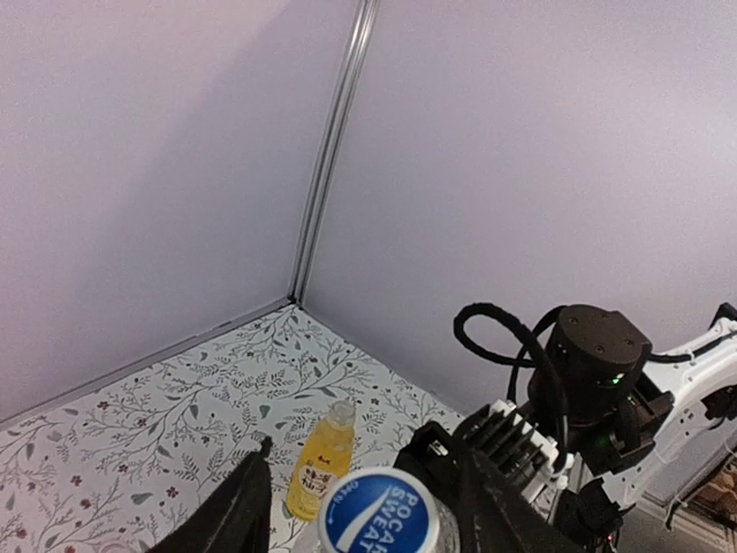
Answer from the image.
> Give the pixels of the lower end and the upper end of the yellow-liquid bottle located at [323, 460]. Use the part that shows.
[295, 515] and [351, 404]
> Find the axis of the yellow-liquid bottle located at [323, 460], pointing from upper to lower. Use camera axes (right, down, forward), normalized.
x=-0.38, y=0.89, z=0.27
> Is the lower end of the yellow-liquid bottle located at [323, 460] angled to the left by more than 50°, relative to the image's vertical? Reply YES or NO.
NO
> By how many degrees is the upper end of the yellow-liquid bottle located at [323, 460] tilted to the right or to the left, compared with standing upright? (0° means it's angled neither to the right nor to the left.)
5° to the right
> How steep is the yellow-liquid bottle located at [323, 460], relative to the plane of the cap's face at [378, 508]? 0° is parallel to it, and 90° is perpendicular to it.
53°
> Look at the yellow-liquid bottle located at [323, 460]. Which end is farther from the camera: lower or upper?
the lower end
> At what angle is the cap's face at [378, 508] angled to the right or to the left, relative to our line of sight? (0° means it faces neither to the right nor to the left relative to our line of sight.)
3° to the left
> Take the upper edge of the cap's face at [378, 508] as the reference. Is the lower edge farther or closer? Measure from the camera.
closer
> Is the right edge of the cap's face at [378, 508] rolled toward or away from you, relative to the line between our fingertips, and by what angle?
4° toward me
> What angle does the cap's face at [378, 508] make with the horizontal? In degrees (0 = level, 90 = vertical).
25°
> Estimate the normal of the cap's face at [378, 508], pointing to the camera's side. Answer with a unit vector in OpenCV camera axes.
x=-0.07, y=-0.72, z=-0.69
